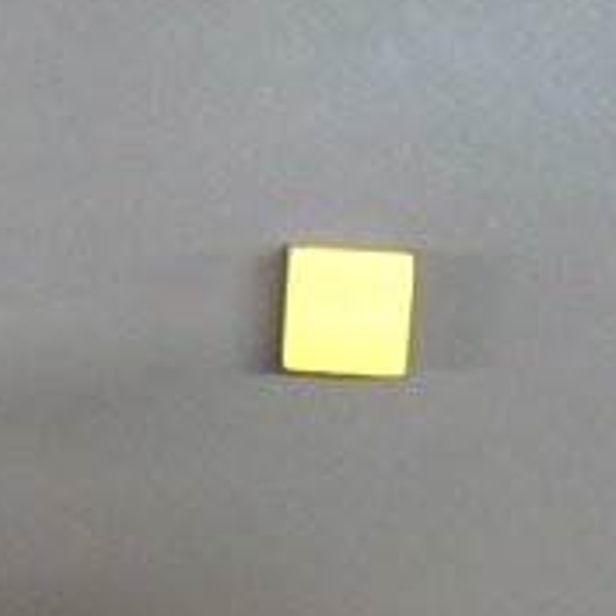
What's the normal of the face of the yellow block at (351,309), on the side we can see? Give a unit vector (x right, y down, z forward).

[0.01, 0.08, -1.00]

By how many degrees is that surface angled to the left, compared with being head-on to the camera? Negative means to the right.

-3

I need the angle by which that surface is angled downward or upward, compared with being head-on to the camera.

downward by 5°

